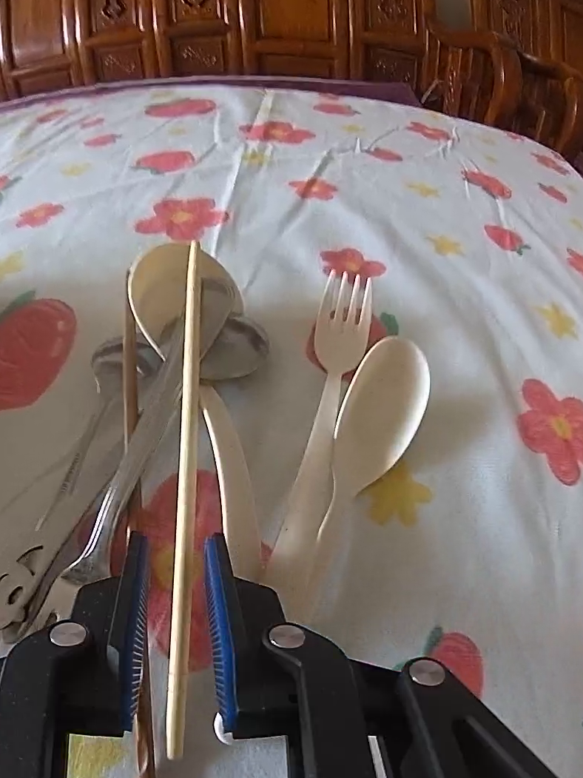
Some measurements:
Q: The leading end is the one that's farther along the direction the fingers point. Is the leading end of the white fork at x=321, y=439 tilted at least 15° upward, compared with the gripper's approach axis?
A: yes
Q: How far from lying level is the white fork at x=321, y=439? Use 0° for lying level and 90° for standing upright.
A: 6°
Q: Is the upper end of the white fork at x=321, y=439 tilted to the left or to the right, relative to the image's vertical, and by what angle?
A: right by 12°
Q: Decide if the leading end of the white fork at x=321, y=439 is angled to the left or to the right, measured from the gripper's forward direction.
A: right
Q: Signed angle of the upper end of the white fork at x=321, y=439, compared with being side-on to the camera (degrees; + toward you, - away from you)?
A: -46
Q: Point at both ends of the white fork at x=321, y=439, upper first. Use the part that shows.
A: x=349, y=274 and x=280, y=602
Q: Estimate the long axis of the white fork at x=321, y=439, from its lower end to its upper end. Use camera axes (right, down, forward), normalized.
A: x=0.19, y=-0.69, z=0.70
